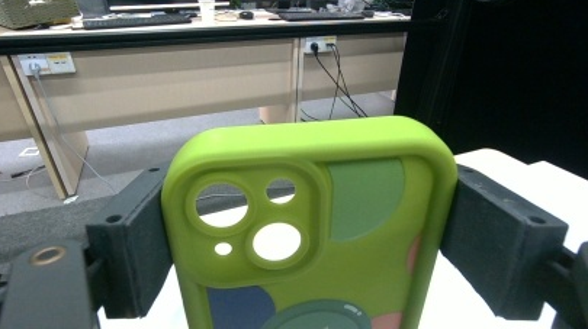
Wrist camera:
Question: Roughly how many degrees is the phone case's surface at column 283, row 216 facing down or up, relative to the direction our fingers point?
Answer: Down by 2°

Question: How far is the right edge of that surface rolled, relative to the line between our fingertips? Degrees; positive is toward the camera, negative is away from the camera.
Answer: -5

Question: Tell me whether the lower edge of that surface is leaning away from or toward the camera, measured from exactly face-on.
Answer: Away from the camera

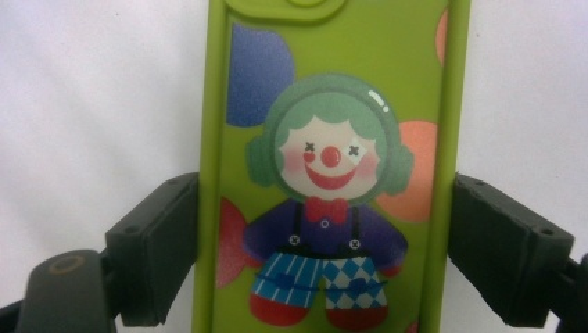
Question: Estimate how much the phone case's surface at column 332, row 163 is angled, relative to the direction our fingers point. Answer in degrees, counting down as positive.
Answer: -16

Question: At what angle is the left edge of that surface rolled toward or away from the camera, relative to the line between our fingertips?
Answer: Away from the camera by 1°

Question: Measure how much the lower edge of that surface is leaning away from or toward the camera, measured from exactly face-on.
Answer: Away from the camera by 2°

